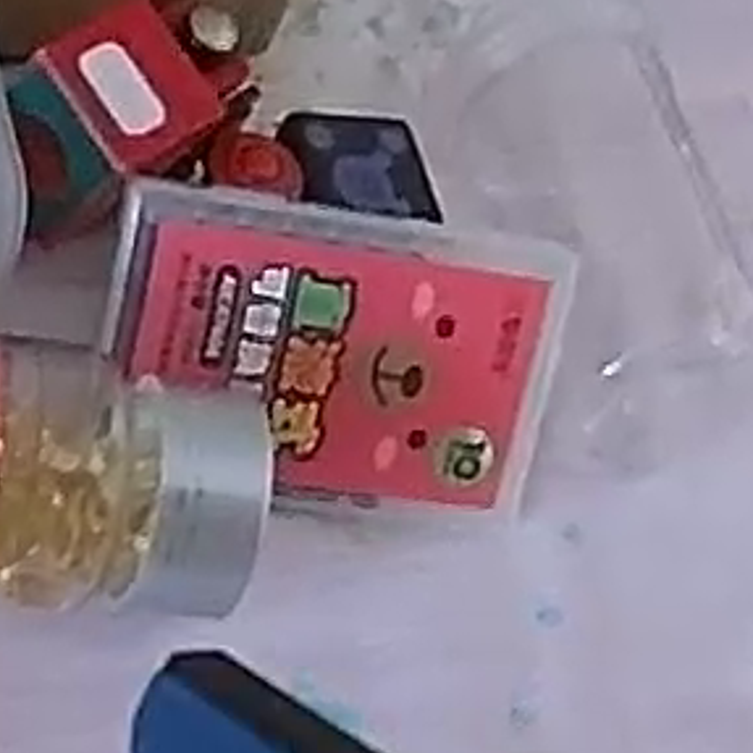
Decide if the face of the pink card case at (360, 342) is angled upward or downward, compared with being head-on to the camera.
downward

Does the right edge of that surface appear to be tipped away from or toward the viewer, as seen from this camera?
away from the viewer

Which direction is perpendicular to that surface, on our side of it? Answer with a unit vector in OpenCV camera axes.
(0.29, 0.29, -0.91)

